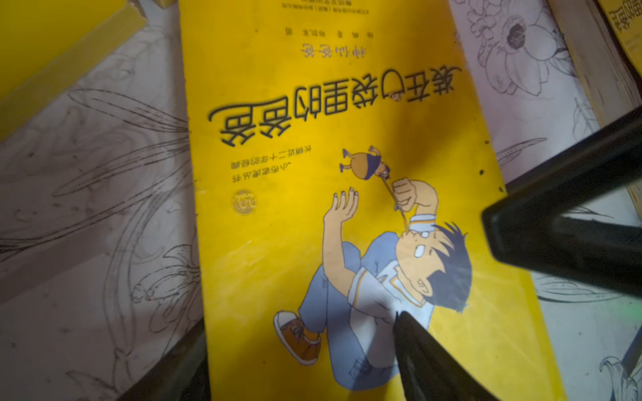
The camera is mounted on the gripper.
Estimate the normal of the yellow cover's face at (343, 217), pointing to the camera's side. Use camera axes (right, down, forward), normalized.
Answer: (0.24, -0.13, -0.96)
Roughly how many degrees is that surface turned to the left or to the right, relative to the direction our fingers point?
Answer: 12 degrees to the right.
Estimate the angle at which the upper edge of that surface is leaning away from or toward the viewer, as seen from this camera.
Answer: 4 degrees away from the viewer.
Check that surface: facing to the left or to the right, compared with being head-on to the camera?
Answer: To the right.
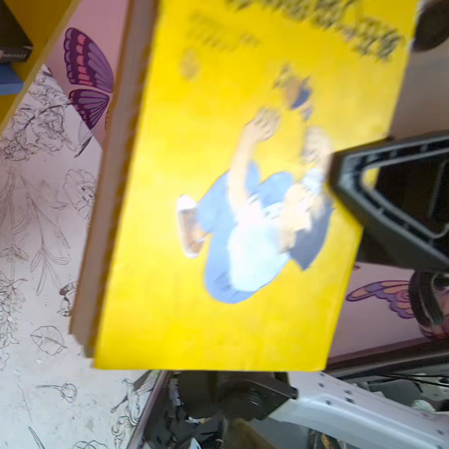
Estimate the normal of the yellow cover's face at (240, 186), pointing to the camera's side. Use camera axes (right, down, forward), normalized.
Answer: (0.67, 0.07, -0.74)
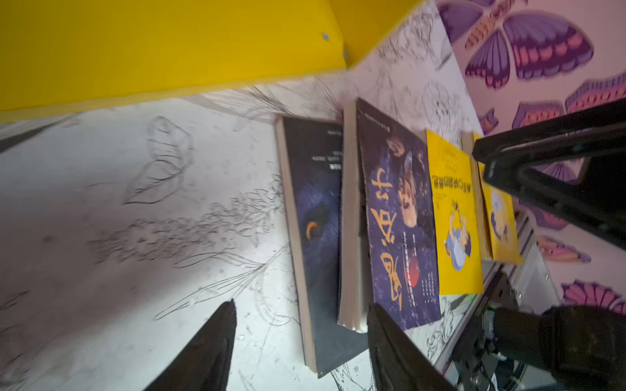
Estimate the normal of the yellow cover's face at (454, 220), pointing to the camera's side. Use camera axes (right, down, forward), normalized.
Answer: (0.58, -0.15, -0.80)
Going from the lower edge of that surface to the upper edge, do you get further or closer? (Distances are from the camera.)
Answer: Further.
